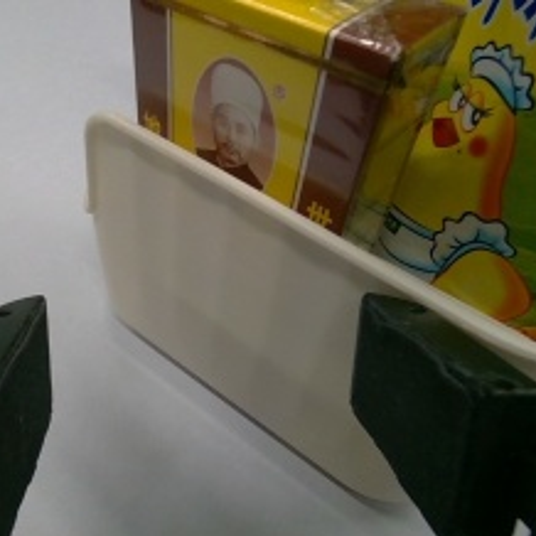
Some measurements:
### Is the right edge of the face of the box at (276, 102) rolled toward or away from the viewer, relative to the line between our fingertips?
Toward the viewer

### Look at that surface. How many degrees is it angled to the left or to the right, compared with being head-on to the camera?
To the left by 32 degrees

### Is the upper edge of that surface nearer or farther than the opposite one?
Nearer

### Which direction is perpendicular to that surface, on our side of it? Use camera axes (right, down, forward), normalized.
[-0.52, 0.53, -0.67]

